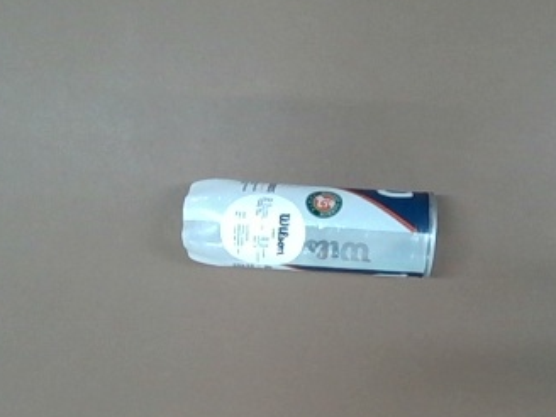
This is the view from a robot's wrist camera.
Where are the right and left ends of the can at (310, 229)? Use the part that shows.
(436, 237) and (182, 222)
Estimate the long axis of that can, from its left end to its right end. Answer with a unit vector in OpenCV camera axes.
x=0.99, y=0.05, z=-0.11
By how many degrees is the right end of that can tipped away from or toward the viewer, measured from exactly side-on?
4 degrees toward the viewer
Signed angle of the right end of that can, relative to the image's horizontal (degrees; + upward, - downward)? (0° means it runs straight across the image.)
-3
